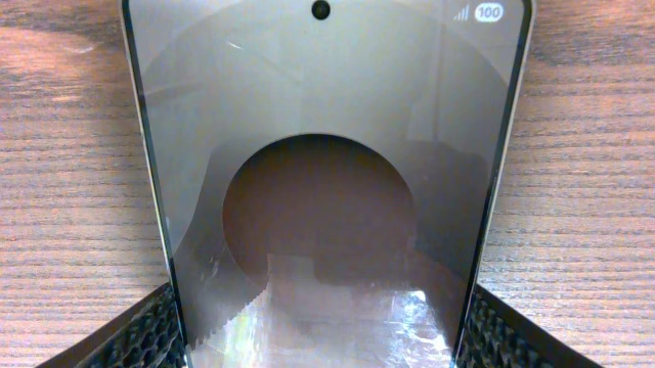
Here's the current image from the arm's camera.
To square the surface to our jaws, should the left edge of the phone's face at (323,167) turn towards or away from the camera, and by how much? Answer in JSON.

{"turn": "none", "degrees": 0}

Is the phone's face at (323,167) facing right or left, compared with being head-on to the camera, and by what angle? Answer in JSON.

{"direction": "left", "degrees": 1}

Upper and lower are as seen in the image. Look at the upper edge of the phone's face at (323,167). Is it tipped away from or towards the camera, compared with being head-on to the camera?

towards

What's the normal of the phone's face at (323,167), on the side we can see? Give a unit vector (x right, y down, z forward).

(-0.01, 0.36, -0.93)

